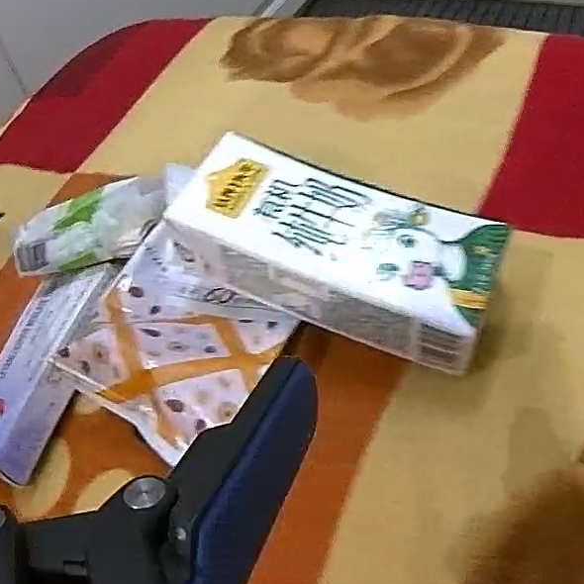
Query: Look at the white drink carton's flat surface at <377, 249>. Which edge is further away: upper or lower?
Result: The upper edge.
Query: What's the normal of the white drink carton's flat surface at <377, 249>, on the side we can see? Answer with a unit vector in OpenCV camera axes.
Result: x=-0.14, y=-0.47, z=-0.87
